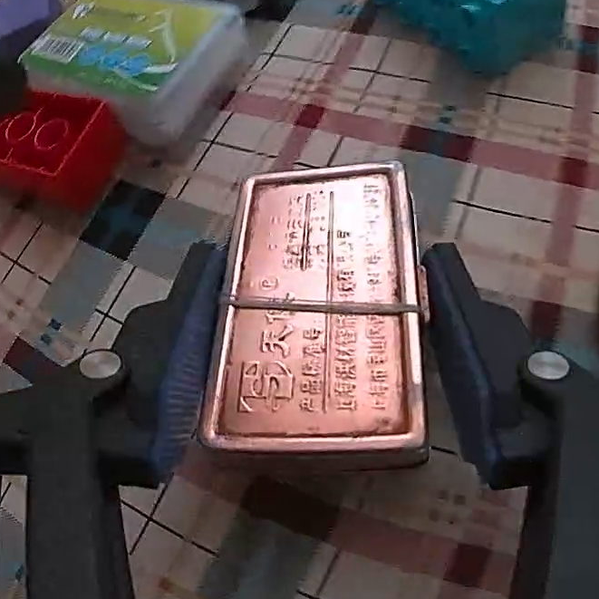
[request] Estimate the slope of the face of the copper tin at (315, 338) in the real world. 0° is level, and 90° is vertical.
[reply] 9 deg
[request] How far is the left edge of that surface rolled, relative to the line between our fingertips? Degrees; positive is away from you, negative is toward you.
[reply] 7
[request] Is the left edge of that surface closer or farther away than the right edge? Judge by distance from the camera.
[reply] farther away
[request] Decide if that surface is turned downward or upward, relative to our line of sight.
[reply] up
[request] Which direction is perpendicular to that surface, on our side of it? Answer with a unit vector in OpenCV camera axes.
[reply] (-0.15, -0.52, -0.84)
